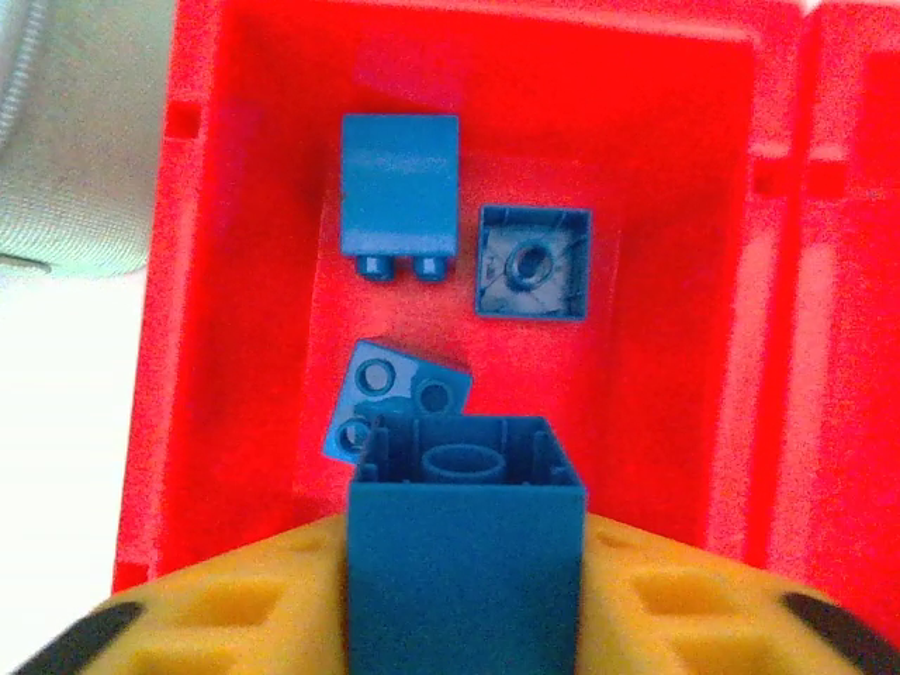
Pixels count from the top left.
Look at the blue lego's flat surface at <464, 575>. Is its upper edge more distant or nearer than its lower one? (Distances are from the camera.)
Nearer.
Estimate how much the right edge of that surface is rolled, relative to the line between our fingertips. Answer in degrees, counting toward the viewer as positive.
-2
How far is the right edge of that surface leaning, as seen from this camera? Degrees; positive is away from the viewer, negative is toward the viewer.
3
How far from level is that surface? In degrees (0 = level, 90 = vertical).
6°.
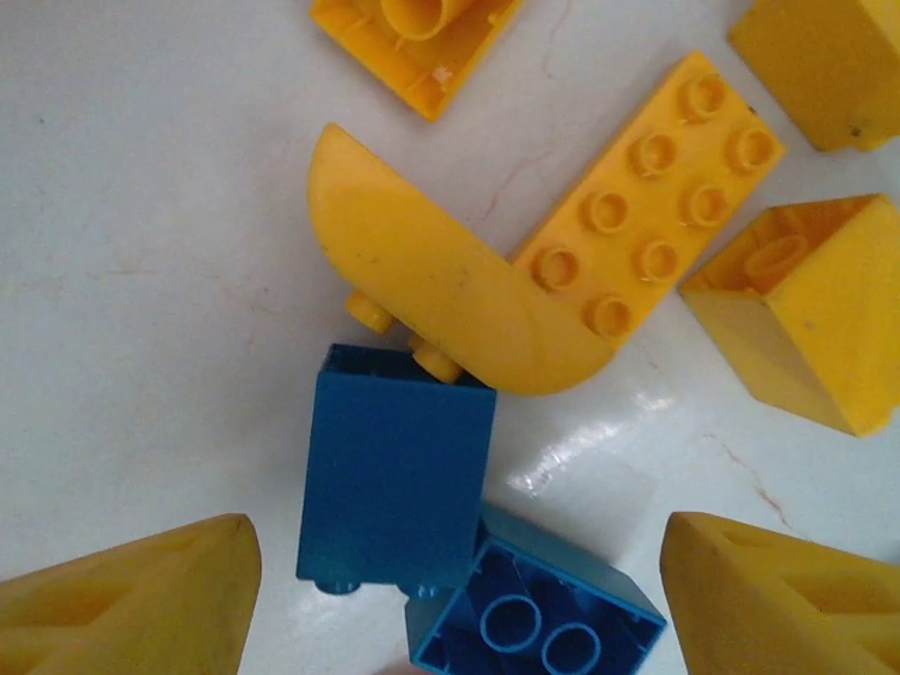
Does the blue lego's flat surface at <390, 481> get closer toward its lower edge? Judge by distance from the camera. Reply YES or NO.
NO
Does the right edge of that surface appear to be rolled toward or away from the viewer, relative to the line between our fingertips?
Away.
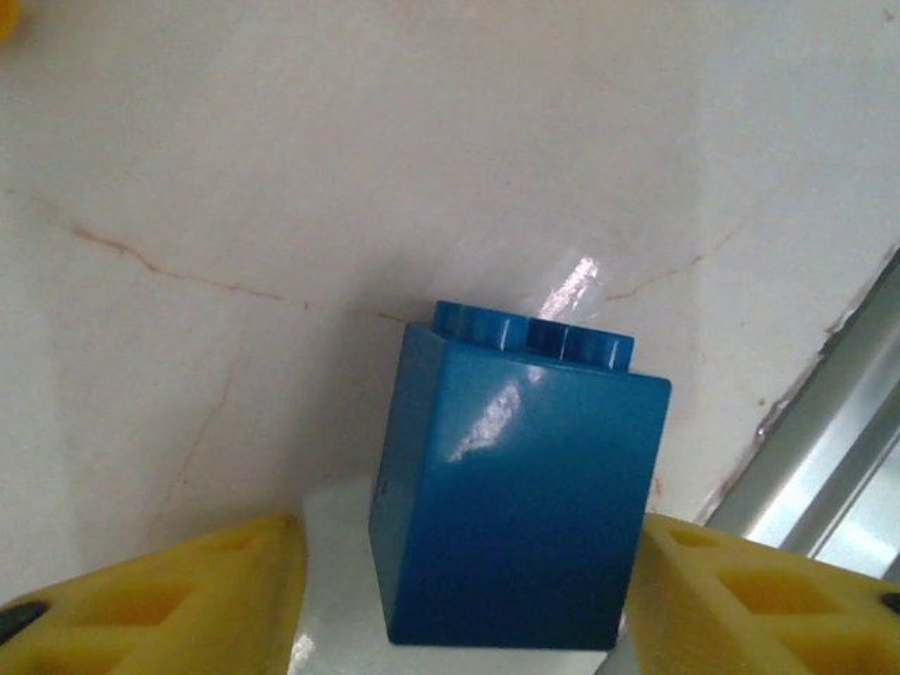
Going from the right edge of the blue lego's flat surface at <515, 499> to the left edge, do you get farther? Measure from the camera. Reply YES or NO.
NO
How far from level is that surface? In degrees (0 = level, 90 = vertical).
1°.
